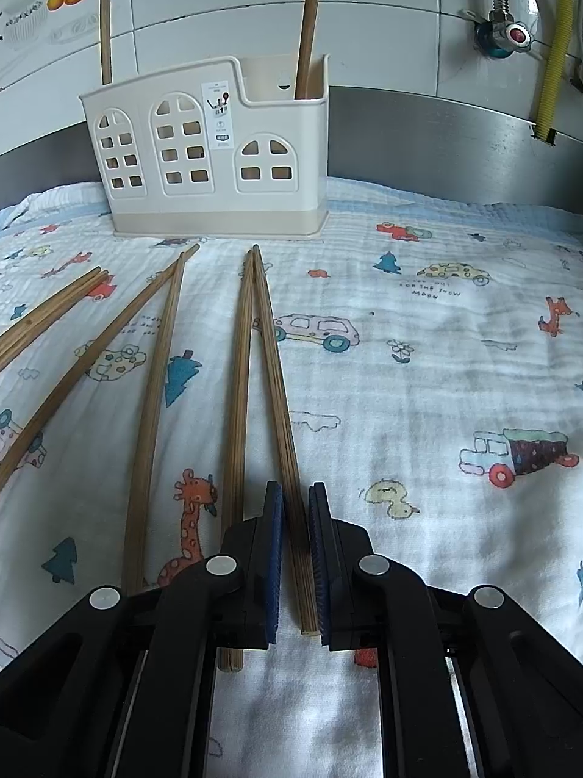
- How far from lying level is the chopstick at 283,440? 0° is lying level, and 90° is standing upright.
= 1 deg
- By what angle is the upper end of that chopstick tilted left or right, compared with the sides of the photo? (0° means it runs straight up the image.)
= 8 deg left
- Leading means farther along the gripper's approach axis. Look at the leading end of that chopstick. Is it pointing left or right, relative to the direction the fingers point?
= left
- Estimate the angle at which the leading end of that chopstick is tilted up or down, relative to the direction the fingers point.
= 35 deg up
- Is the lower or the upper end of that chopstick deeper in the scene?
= upper
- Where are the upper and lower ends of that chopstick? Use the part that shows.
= 256,244 and 314,634
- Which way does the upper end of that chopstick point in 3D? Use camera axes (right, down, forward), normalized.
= (-0.13, -0.74, 0.66)
